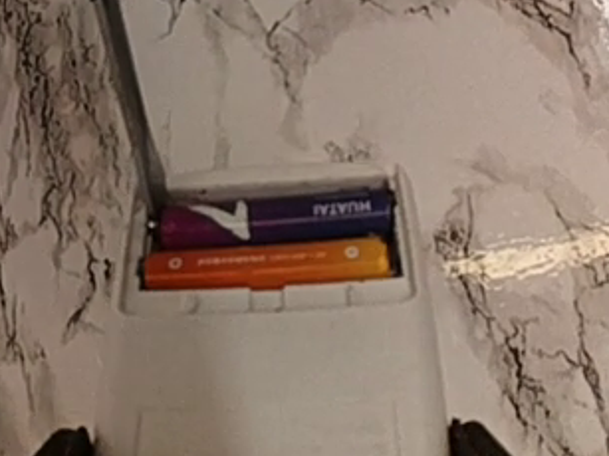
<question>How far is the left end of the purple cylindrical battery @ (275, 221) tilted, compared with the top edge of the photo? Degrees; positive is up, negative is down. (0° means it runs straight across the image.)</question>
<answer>-4</answer>
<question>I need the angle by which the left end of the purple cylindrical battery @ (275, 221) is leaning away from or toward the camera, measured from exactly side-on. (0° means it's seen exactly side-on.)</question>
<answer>5 deg away from the camera</answer>
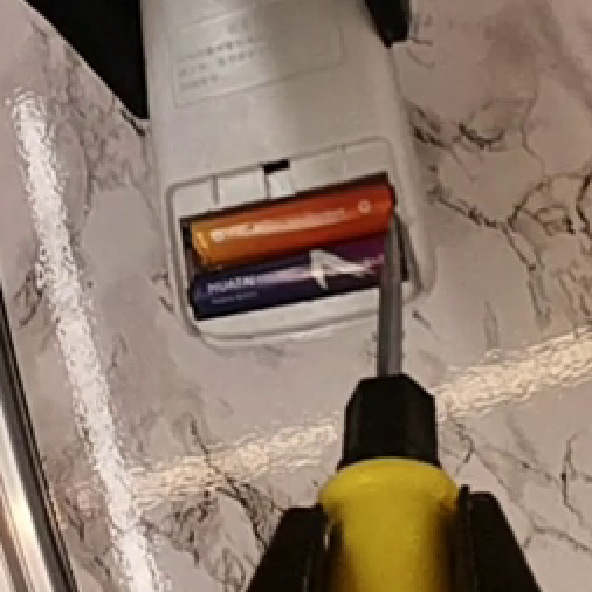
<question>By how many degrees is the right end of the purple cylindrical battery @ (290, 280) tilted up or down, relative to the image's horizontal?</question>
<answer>12 deg up</answer>
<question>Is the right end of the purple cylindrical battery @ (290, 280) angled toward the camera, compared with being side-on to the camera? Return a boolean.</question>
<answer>true</answer>
